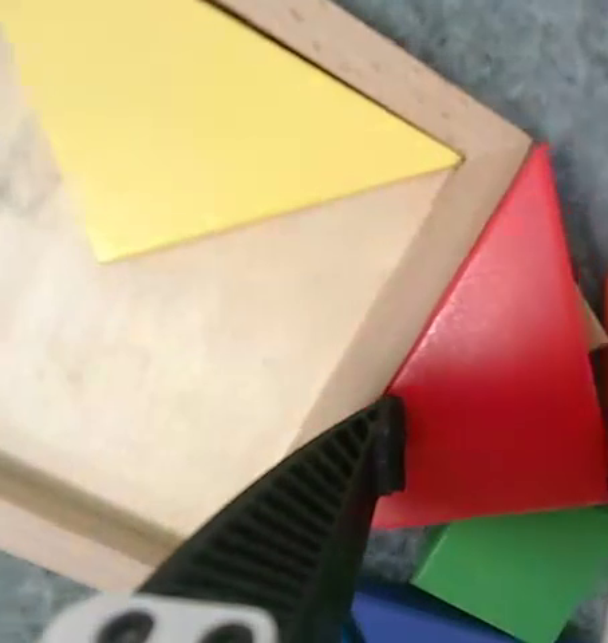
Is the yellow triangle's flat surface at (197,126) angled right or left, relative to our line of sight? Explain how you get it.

Normal (right, down, forward): (-0.11, 0.25, -0.96)
Result: Left

